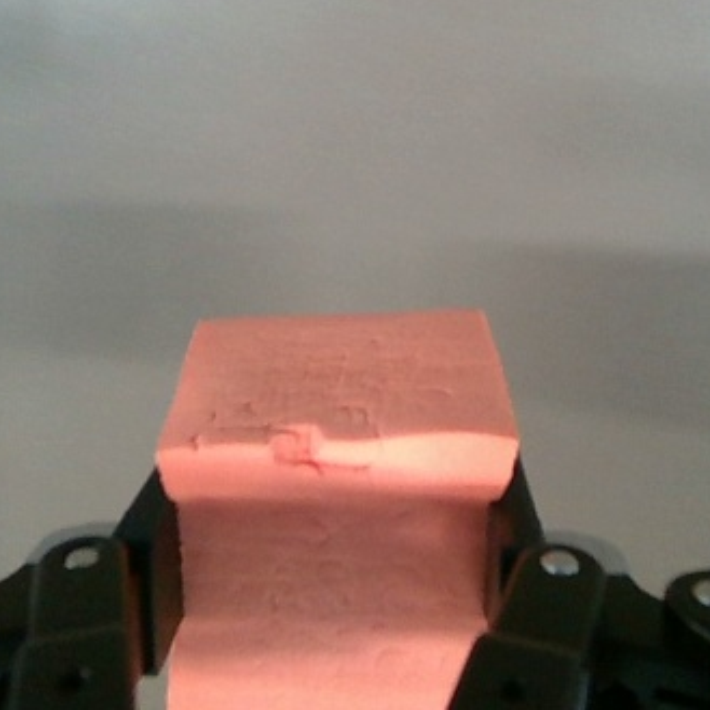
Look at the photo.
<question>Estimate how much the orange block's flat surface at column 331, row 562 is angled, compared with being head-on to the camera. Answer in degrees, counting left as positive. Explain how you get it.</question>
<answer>Normal (right, down, forward): x=0.00, y=0.39, z=-0.92
Result: 2</answer>
